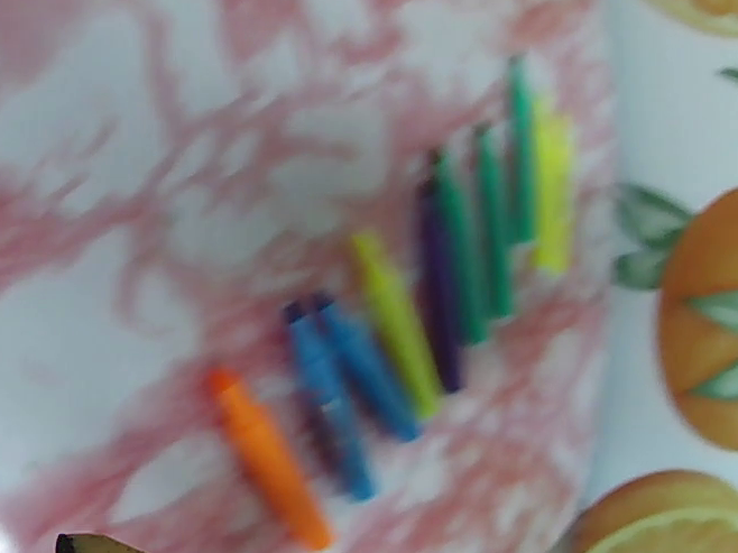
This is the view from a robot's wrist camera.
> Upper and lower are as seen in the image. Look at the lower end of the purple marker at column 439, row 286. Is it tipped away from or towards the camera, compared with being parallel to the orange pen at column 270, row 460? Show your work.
Ends: lower column 450, row 392; upper column 423, row 180
Axis, upper to lower (right, down, forward): x=0.18, y=0.92, z=0.34
Other ends: lower column 323, row 550; upper column 215, row 368
Other axis, upper to lower: x=0.34, y=0.74, z=0.58
Result: towards
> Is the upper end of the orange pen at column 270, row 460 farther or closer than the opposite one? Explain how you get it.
Ends: upper column 215, row 368; lower column 323, row 550
Axis, lower to upper (right, down, forward): x=-0.34, y=-0.74, z=-0.58
Result: closer
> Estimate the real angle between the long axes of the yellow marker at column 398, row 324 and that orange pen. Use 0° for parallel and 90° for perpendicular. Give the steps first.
Ends: upper column 358, row 234; lower column 434, row 414
Axis, lower to upper (right, down, forward): x=-0.37, y=-0.73, z=-0.57
Other ends: upper column 215, row 368; lower column 323, row 550
Other axis, lower to upper: x=-0.34, y=-0.74, z=-0.58
Result: 2 deg
